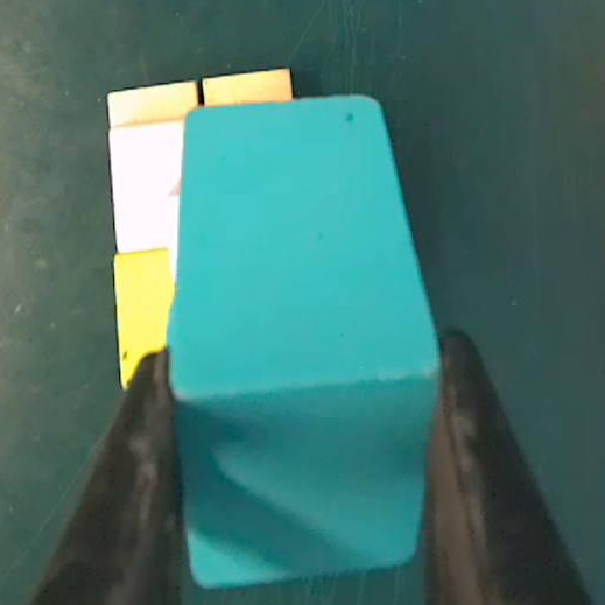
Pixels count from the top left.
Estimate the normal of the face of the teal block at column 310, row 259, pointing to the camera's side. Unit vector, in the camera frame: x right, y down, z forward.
(-0.07, -0.65, -0.75)

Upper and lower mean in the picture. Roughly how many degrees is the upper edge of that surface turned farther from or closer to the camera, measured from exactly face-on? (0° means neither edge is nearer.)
Farther from the camera by 43 deg.

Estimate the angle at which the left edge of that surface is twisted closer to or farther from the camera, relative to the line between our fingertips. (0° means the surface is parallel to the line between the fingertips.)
Farther from the camera by 5 deg.

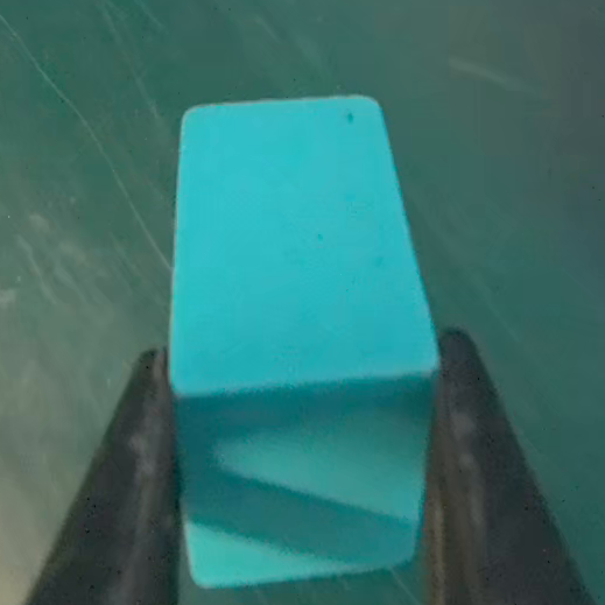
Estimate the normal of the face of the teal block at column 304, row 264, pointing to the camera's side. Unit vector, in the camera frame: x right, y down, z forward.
(-0.03, -0.57, -0.82)

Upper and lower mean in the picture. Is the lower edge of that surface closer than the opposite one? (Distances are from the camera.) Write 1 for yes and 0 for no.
1

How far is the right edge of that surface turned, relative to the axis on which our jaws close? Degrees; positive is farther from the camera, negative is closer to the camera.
-4

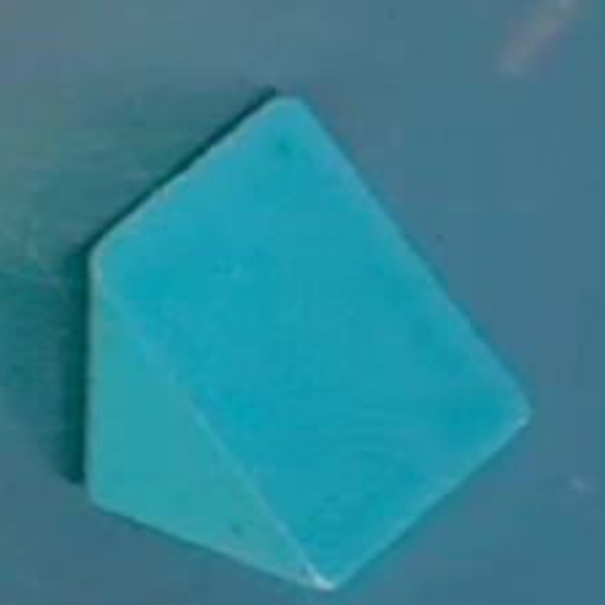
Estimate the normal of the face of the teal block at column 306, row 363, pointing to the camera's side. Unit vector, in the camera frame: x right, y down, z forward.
(0.53, 0.12, -0.84)

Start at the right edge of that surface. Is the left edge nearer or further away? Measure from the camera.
Nearer.

